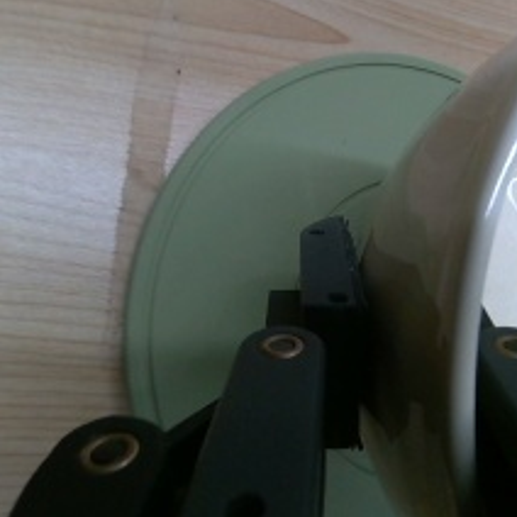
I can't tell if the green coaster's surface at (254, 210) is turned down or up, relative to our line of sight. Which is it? Up
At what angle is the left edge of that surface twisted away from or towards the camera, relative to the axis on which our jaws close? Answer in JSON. {"direction": "towards", "degrees": 23}
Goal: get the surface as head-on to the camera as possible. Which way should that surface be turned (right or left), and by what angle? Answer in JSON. {"turn": "left", "degrees": 16}
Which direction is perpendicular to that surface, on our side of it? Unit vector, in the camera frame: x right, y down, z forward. x=0.28, y=-0.09, z=-0.96
